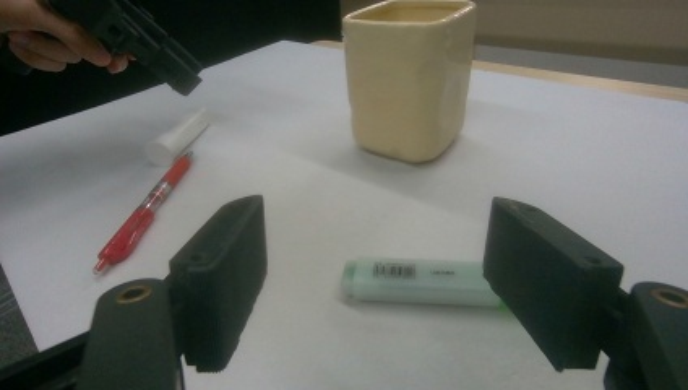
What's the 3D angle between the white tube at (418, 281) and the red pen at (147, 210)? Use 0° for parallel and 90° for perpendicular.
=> 87°
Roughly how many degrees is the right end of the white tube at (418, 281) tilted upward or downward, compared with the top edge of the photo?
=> 1° downward
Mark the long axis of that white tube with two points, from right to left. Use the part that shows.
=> (499, 283) and (342, 279)
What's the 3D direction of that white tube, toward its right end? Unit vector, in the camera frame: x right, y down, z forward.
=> x=0.99, y=-0.02, z=-0.17
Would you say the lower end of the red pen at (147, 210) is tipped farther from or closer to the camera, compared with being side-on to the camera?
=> Closer to the camera
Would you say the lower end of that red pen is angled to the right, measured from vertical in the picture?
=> No
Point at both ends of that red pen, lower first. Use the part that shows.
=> (99, 275) and (191, 152)
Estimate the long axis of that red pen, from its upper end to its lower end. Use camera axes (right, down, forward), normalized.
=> x=-0.07, y=0.63, z=-0.78
